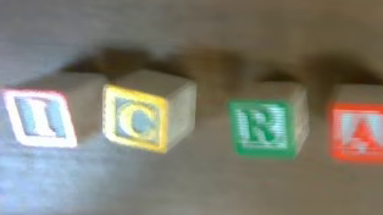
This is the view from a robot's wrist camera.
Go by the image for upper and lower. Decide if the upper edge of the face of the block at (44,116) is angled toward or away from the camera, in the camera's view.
Toward

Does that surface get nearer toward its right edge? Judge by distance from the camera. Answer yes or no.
Yes

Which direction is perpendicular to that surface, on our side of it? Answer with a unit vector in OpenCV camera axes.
[-0.36, 0.39, -0.85]

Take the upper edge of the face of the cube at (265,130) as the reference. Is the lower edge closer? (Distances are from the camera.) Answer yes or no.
No

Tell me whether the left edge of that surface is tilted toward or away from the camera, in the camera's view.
Away

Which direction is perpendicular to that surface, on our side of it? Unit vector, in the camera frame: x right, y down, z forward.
[-0.41, 0.36, -0.84]

